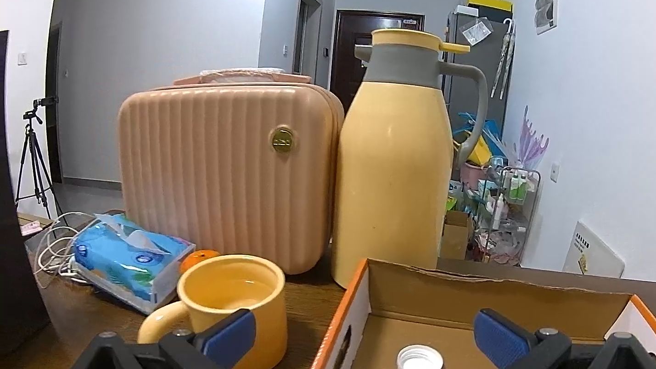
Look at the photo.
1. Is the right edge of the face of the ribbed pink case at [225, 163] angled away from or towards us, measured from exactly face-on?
towards
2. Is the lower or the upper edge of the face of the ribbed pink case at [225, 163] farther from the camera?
lower
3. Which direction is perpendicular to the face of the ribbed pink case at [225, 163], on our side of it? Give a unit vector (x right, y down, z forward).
[-0.18, 0.25, -0.95]
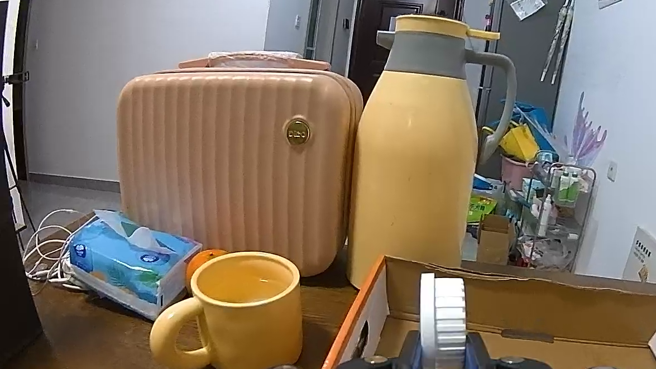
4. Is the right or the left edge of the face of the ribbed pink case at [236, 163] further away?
left
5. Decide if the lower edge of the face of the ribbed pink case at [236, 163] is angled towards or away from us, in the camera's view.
away
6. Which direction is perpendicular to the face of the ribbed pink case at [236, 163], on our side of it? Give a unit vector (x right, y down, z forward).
[-0.22, 0.25, -0.94]
